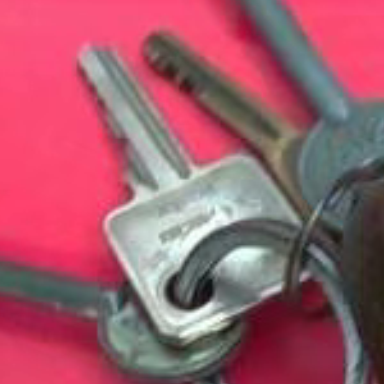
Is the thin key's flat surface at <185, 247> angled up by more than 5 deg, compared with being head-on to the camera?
yes

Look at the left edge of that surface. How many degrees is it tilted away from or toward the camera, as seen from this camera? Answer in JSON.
{"direction": "away", "degrees": 6}

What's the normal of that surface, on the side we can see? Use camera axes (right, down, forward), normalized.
[-0.08, -0.54, -0.84]

